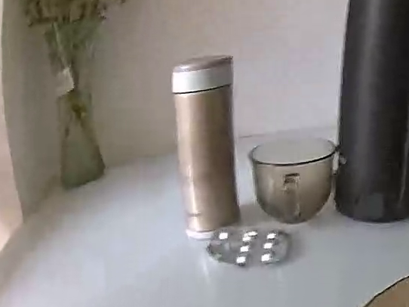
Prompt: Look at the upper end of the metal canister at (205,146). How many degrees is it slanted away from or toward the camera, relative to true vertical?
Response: 0 deg

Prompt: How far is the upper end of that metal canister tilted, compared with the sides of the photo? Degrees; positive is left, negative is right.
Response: 4

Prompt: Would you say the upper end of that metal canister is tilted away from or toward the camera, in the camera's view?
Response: Toward the camera

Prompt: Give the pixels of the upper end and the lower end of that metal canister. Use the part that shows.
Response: (202,57) and (215,235)

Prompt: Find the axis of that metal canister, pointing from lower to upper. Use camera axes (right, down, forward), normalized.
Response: [-0.13, -0.95, -0.27]

